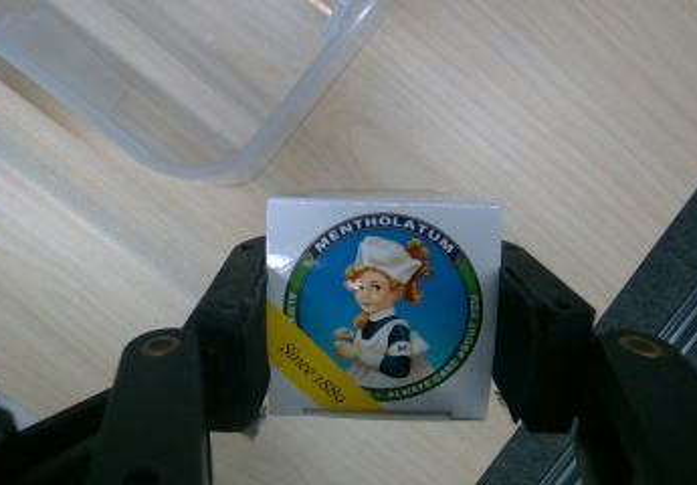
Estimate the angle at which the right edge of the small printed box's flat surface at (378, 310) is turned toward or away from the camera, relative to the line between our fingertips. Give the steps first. Normal (right, down, forward): [0.03, 0.11, -0.99]
Line between the fingertips: [1.00, 0.01, 0.03]
Result: 0 degrees
